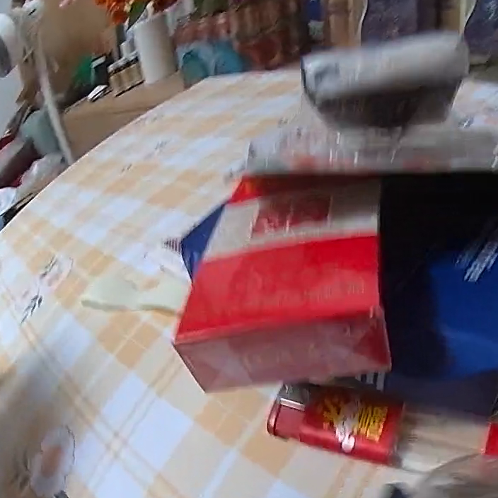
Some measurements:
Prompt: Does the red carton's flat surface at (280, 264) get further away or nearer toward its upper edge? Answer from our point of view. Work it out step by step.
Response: Normal (right, down, forward): x=-0.33, y=-0.77, z=-0.55
Result: further away

